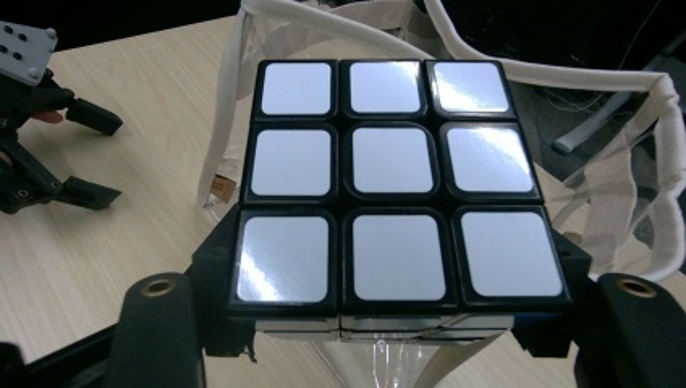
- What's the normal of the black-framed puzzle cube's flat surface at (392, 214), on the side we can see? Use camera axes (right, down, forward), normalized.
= x=0.00, y=-0.46, z=-0.89
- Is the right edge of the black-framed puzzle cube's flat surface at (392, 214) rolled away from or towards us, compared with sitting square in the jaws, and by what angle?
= 1° towards us
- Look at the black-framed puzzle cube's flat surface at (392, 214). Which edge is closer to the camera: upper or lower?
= the lower edge
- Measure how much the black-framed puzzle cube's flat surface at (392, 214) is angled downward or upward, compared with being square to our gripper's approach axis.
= 45° upward
